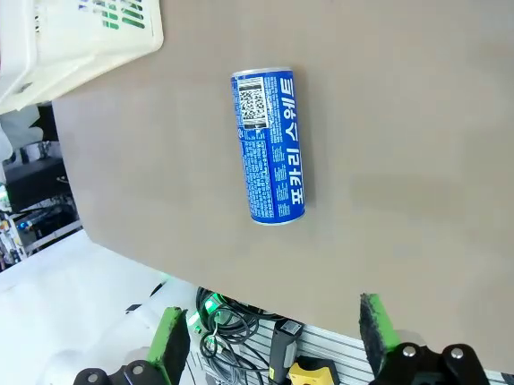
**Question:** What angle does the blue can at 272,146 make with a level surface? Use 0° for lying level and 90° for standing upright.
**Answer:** 1 deg

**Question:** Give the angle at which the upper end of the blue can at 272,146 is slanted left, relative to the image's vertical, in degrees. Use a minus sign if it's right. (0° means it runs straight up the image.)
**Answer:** 6

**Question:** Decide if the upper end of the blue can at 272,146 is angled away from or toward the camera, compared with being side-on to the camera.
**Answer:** toward

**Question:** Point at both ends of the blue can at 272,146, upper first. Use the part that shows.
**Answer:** 263,68 and 280,224

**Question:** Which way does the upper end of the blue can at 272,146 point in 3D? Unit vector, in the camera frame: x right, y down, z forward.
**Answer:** [-0.12, -0.95, -0.27]

